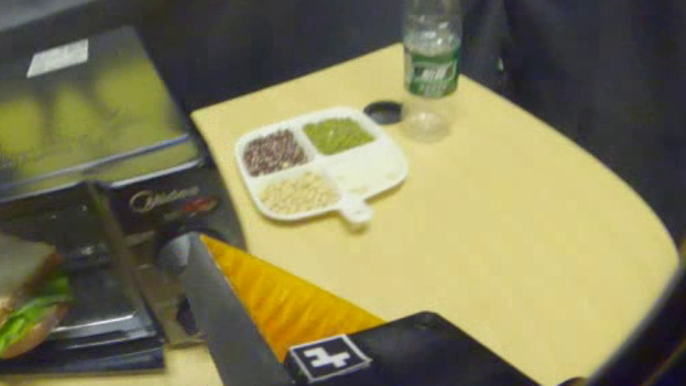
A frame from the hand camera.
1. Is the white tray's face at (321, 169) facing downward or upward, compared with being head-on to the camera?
Up
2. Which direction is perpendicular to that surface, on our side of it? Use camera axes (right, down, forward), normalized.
x=0.03, y=-0.67, z=-0.74
